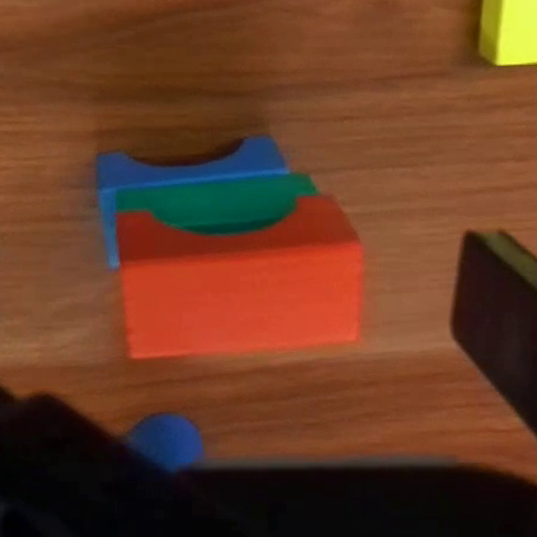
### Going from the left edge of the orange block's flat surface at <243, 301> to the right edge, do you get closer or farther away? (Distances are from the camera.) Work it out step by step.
Normal (right, down, forward): (0.18, 0.51, -0.84)
Result: Farther away

